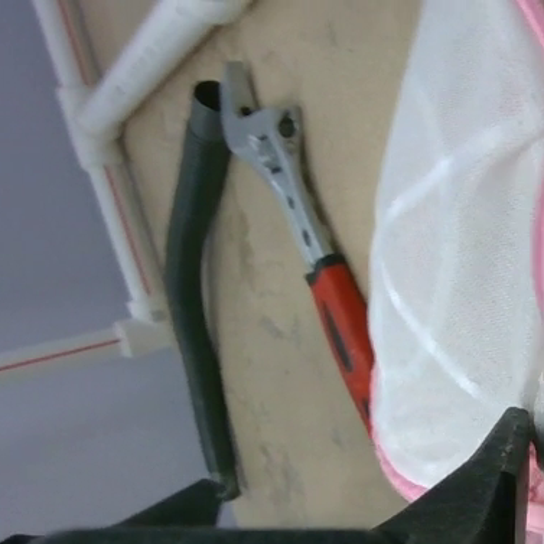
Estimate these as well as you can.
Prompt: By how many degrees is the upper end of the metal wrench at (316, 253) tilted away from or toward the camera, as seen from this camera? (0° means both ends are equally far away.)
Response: 22° away from the camera

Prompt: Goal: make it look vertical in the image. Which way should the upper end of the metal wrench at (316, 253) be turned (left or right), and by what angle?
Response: turn it 22° right

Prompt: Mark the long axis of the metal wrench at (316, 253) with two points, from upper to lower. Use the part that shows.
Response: (236, 61) and (385, 420)

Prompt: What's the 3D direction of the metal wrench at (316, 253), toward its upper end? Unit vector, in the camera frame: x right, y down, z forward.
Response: (-0.32, -0.88, 0.34)

